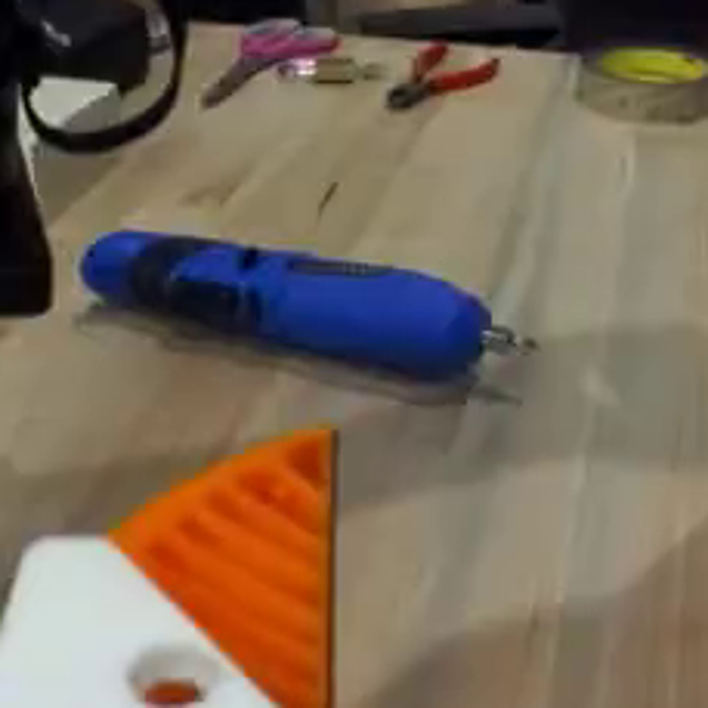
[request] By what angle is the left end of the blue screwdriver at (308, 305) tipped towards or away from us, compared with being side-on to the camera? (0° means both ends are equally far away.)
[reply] Away by 23 degrees
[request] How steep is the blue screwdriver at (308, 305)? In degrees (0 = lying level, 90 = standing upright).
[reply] 1 degree
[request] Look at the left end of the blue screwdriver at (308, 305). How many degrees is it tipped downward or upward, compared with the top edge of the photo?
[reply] Up by 12 degrees
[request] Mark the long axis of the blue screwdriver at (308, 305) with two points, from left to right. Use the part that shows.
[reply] (82, 259) and (532, 351)
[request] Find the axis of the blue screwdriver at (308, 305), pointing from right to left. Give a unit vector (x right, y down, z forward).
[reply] [-0.92, -0.20, 0.34]
